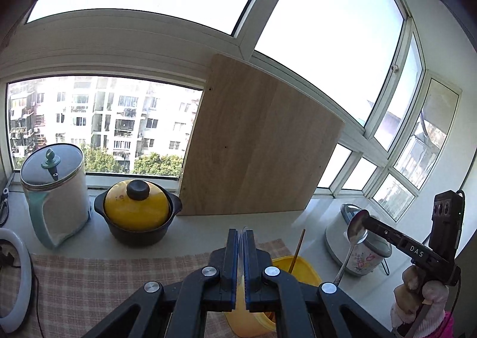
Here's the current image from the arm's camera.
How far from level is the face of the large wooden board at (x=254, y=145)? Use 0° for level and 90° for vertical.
83 deg
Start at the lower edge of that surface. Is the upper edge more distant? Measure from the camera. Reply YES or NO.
NO
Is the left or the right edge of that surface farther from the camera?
the right edge
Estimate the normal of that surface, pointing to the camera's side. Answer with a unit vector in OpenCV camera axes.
x=0.45, y=0.44, z=-0.78
